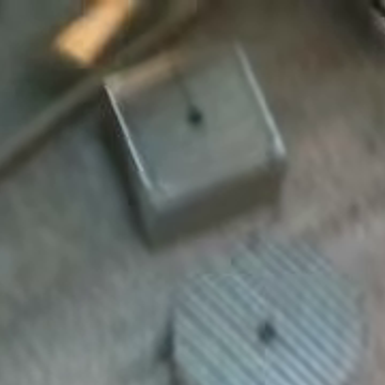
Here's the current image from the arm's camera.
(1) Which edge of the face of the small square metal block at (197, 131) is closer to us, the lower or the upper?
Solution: the lower edge
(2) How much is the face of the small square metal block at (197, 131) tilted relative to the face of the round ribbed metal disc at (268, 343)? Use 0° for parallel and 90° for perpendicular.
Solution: 4 deg
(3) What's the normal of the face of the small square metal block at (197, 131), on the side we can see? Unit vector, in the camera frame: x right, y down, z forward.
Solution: [-0.01, -0.42, -0.91]
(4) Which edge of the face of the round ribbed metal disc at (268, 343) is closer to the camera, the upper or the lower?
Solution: the lower edge
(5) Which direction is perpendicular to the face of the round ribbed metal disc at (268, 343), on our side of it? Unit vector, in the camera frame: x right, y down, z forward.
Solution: [-0.05, -0.46, -0.89]
